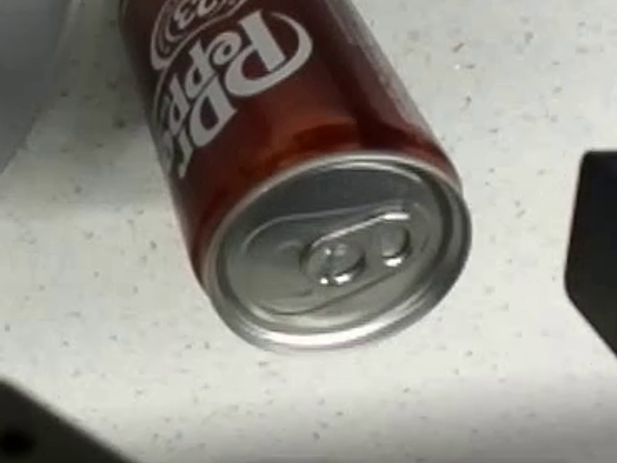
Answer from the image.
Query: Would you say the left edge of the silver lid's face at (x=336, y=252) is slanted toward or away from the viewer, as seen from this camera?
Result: Toward
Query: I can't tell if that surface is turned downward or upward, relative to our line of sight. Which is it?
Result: Down
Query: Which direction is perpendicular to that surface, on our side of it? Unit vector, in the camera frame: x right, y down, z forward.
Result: x=0.25, y=0.60, z=-0.76
